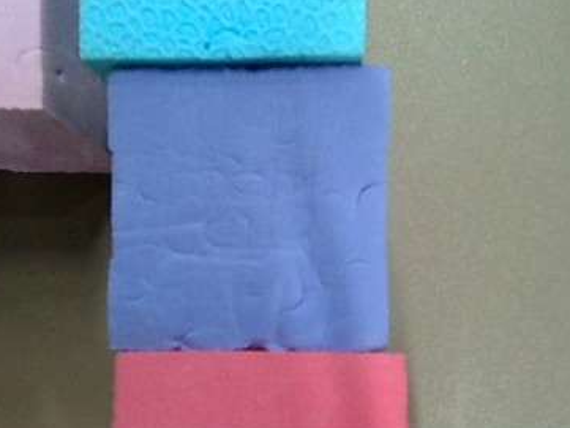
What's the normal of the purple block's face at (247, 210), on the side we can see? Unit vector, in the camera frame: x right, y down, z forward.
x=-0.07, y=-0.14, z=-0.99

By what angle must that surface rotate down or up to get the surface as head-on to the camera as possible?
Turn it 9 degrees down

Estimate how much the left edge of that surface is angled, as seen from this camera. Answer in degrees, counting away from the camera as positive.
8

